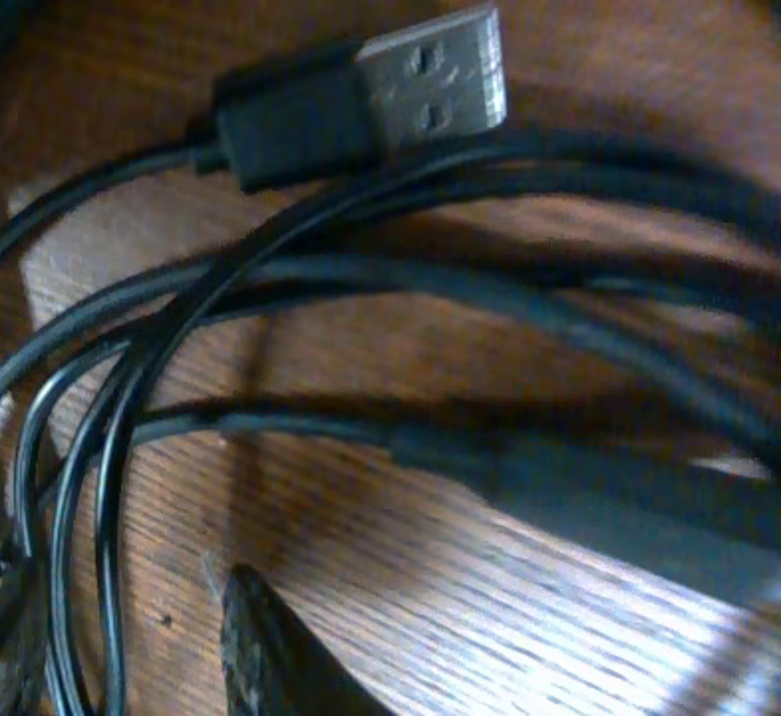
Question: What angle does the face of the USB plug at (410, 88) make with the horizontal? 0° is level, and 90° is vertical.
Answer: 12 degrees

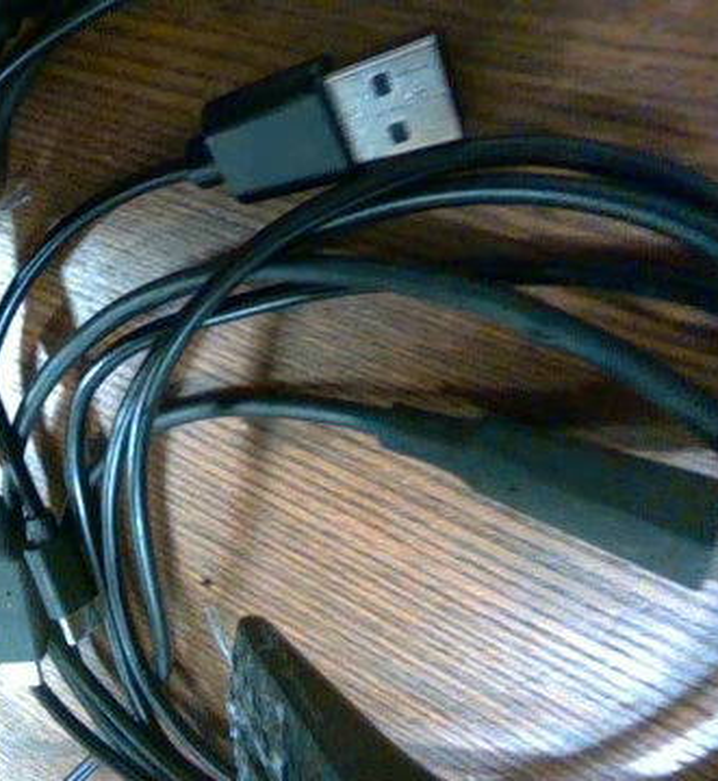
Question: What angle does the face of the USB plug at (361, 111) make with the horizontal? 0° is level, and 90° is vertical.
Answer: 12 degrees

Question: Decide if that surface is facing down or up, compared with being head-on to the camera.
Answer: down

